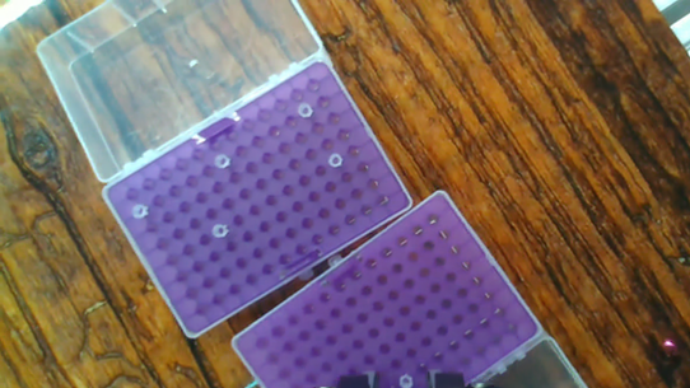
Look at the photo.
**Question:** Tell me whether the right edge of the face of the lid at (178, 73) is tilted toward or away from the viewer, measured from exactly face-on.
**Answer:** Toward the viewer.

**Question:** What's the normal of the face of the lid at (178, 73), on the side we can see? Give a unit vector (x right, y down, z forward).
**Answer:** (-0.10, -0.06, -0.99)

